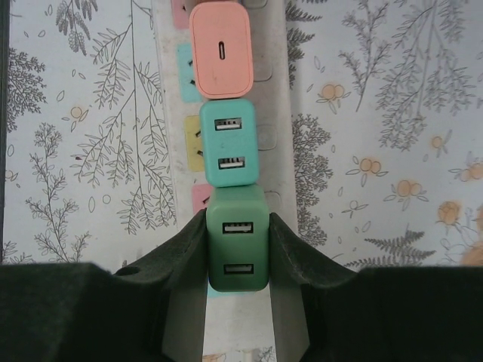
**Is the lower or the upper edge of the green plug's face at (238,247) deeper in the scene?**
lower

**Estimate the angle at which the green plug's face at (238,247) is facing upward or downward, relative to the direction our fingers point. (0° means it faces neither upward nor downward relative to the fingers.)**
41° up

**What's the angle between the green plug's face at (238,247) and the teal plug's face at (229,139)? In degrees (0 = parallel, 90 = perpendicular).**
4°

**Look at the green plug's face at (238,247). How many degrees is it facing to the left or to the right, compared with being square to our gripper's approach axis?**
3° right

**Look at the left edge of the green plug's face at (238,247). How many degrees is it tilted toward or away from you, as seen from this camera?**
1° toward

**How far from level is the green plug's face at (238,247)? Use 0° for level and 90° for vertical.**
3°

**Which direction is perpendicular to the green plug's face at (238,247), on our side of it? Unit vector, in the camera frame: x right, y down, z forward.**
[0.03, 0.16, -0.99]

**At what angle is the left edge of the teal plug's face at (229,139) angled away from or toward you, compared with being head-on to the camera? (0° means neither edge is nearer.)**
3° toward

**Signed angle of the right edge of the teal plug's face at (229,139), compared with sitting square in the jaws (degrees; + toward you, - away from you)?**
-6

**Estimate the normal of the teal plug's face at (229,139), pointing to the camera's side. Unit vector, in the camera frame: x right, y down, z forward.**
[0.09, 0.13, -0.99]

